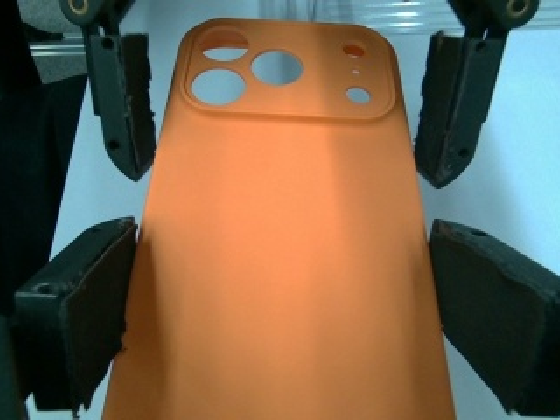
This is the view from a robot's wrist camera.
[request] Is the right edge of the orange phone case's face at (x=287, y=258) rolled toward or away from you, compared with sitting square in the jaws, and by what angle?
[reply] 0°
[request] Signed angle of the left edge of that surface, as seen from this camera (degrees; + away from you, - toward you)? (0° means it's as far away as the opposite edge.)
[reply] -7
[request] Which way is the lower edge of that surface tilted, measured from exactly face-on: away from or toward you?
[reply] Toward me
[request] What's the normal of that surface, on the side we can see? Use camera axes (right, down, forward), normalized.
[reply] [0.10, -0.43, -0.90]
